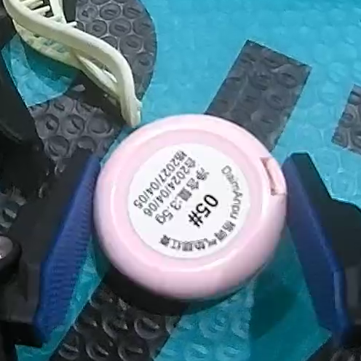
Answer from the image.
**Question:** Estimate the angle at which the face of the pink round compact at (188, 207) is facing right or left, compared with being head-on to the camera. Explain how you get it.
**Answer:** Normal (right, down, forward): (-0.09, -0.30, -0.95)
Result: 4 degrees left

